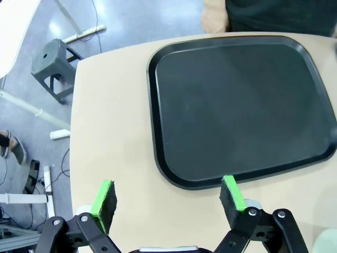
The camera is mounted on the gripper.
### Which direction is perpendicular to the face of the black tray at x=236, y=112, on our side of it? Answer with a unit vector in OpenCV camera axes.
(-0.11, -0.29, -0.95)

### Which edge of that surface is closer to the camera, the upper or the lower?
the lower edge

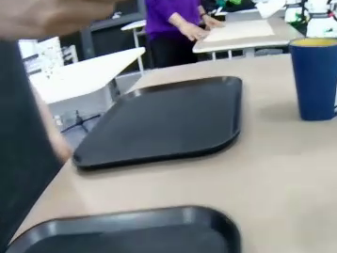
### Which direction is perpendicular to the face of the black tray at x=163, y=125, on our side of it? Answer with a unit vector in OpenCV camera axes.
(-0.22, -0.91, -0.36)

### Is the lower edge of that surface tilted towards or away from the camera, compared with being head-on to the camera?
towards the camera

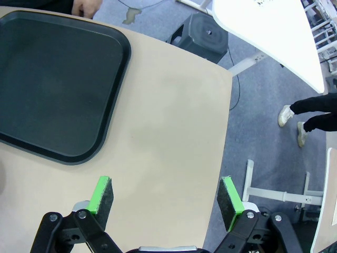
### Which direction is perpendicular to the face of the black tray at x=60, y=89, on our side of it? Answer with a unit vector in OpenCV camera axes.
(0.32, -0.16, -0.93)

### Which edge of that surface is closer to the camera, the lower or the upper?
the lower edge

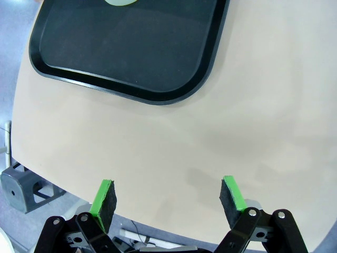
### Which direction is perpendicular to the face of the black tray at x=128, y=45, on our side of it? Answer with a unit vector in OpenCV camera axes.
(-0.12, 0.12, -0.99)

